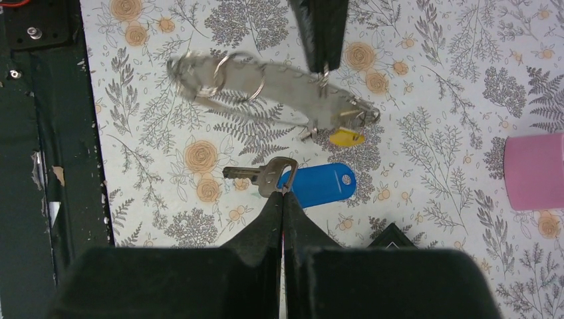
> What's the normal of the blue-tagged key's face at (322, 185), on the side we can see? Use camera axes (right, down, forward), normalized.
x=0.36, y=-0.18, z=-0.92
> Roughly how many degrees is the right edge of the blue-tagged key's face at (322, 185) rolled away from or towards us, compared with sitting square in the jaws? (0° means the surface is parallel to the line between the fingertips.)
22 deg away from us
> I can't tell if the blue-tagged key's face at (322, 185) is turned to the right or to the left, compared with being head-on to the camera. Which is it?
To the right
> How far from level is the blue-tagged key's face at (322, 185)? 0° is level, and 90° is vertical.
18 deg
